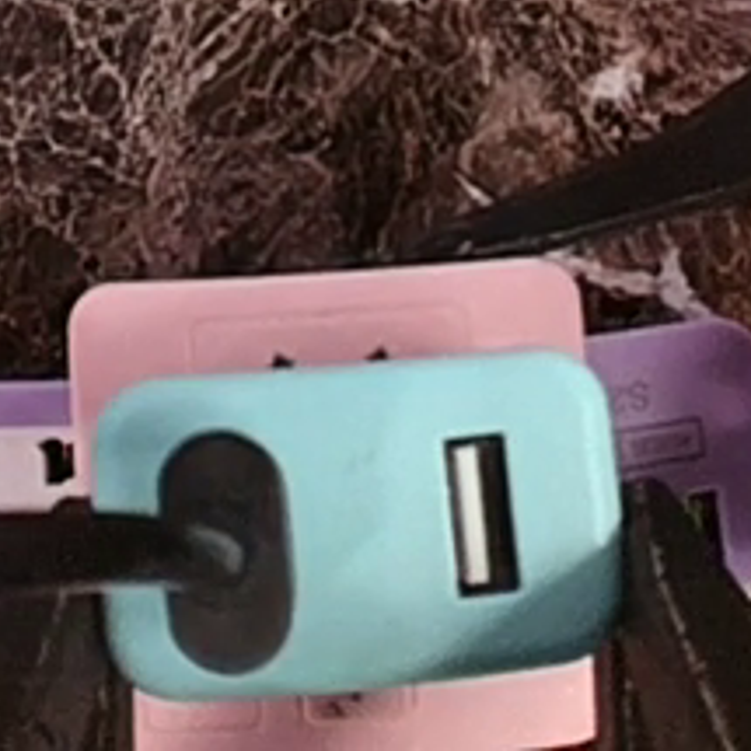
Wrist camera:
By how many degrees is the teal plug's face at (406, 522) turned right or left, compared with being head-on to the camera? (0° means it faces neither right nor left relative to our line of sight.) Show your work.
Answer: Normal (right, down, forward): x=0.12, y=-0.05, z=-0.99
Result: Right by 8 degrees
